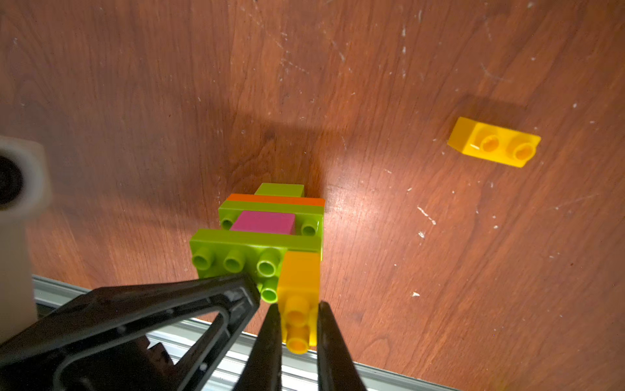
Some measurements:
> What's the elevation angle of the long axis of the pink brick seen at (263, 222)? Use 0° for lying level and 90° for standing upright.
4°
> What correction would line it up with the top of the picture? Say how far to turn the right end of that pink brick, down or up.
Turn it up by 3°
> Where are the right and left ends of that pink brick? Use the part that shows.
(295, 224) and (230, 221)
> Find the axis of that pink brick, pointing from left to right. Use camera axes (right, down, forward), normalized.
x=1.00, y=0.03, z=-0.03
